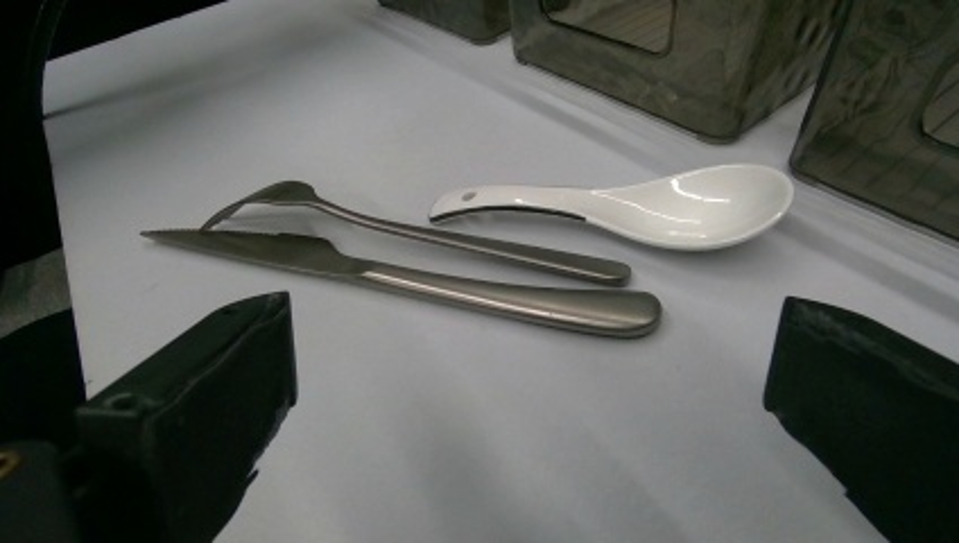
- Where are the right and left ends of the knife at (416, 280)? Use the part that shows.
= (657, 329) and (145, 225)
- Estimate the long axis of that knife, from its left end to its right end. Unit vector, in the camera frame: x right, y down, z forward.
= x=0.92, y=0.17, z=-0.36
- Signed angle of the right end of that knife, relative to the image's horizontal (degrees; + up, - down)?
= -11
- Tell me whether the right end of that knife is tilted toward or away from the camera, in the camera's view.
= toward the camera
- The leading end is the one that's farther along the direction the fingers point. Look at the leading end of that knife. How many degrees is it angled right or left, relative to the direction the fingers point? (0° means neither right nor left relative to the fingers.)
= 66 degrees left
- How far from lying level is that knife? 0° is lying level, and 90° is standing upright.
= 1 degree
